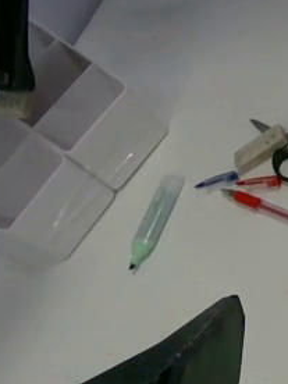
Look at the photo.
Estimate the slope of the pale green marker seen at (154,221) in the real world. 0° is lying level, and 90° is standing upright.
0°

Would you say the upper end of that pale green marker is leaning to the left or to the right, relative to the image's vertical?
Right

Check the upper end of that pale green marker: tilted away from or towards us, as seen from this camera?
Away

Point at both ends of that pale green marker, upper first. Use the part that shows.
(176,174) and (131,270)

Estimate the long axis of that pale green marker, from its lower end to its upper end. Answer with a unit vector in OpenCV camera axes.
x=0.41, y=-0.86, z=0.31

